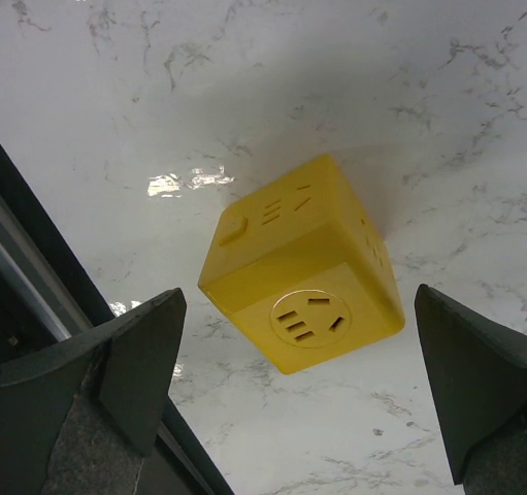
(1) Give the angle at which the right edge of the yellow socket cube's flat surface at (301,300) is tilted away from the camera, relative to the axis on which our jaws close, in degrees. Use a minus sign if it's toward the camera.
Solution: -1
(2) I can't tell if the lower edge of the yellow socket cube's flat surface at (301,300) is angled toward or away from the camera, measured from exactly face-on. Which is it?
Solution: Away from the camera
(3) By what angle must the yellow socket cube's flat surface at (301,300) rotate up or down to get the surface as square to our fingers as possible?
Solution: Turn it down by 16°
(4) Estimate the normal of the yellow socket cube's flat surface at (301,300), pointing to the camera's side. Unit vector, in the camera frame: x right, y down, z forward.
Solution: x=-0.09, y=0.56, z=-0.82
